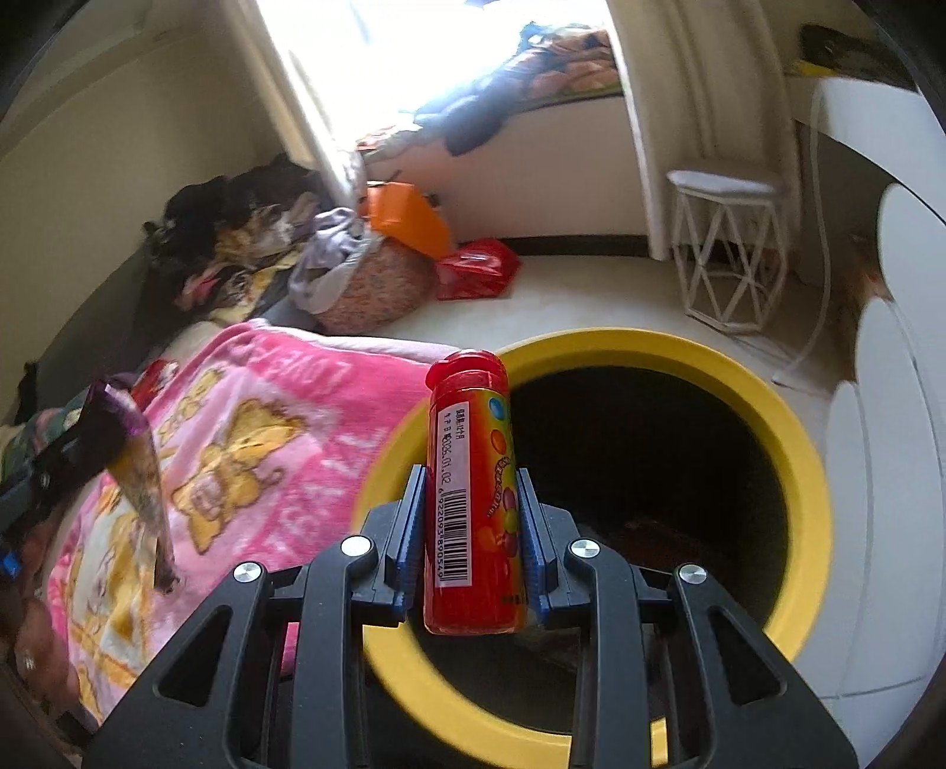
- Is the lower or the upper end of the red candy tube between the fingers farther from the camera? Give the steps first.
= Ends: lower (477, 635); upper (466, 351)
Axis, upper to lower (right, down, forward): [0.04, 0.84, -0.55]
Result: The upper end.
